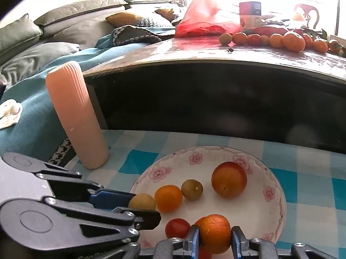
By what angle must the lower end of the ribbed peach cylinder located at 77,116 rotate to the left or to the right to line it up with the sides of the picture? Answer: Turn it left by 21 degrees.
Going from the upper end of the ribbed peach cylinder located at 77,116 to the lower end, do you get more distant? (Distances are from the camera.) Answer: Yep.
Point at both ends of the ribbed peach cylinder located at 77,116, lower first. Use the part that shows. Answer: 99,166 and 61,64
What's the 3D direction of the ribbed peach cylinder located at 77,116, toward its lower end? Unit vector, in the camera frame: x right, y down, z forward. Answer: x=0.12, y=0.84, z=0.53
